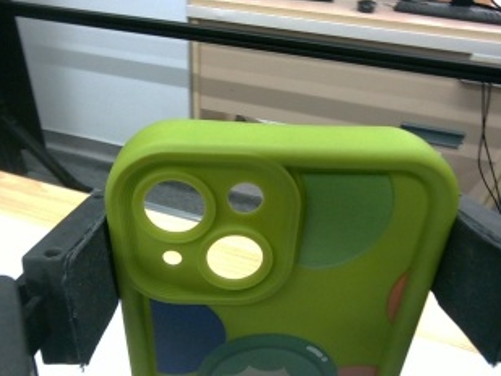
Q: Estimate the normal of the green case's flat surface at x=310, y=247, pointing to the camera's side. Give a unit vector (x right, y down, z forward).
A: (0.01, 0.40, -0.92)
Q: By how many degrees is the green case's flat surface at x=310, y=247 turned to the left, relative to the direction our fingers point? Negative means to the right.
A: 1
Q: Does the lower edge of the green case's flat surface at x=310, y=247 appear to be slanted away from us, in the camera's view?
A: yes
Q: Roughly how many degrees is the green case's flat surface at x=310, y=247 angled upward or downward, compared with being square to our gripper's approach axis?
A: down by 5 degrees
